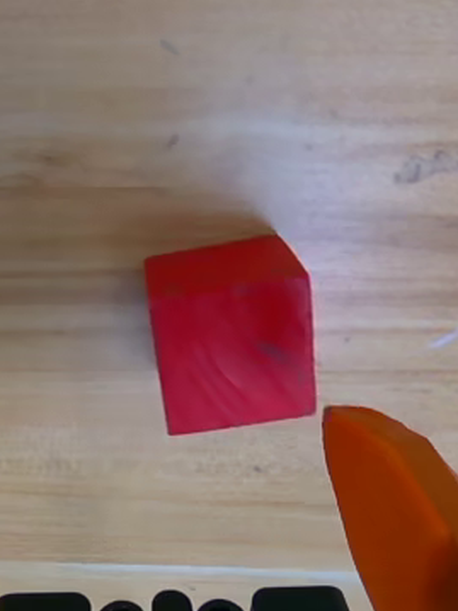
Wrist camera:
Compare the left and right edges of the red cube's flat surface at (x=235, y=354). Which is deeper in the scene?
Right
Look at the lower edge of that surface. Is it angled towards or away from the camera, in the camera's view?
Away
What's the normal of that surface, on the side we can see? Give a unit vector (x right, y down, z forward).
(0.12, 0.30, -0.95)
